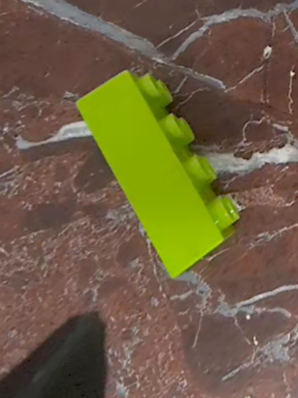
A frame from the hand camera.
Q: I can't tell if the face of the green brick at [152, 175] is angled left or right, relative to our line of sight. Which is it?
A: left
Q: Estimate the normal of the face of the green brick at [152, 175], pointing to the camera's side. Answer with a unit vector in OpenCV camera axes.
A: [-0.25, 0.02, -0.97]
